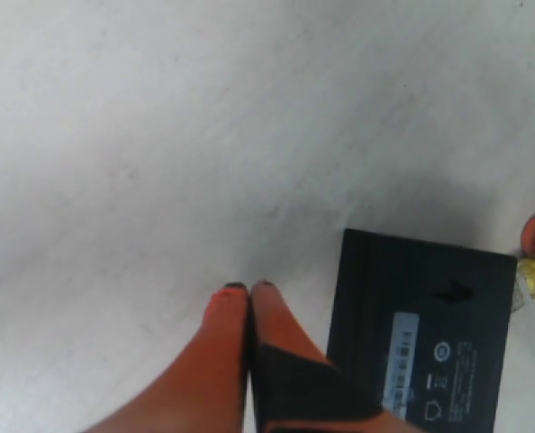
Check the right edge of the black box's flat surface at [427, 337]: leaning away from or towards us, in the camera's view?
away
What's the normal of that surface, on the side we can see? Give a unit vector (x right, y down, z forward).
[0.35, 0.07, -0.93]
